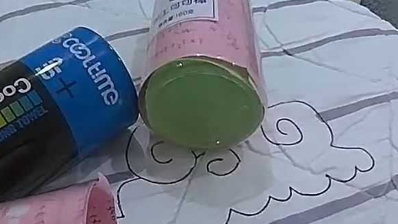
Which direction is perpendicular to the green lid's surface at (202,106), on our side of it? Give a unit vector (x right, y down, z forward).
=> [-0.01, 0.68, -0.73]
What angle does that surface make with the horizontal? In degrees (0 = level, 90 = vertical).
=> 88°.
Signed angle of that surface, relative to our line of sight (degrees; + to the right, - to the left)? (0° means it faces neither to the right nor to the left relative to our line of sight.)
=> 0
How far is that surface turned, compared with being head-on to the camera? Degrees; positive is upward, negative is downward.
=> -42
